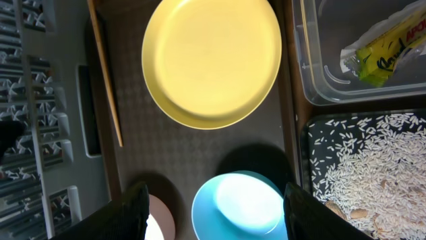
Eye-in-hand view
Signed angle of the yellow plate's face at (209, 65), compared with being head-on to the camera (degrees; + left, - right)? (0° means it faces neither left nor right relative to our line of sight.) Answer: 23
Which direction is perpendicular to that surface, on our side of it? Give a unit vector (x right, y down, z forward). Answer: x=-0.38, y=0.10, z=-0.92
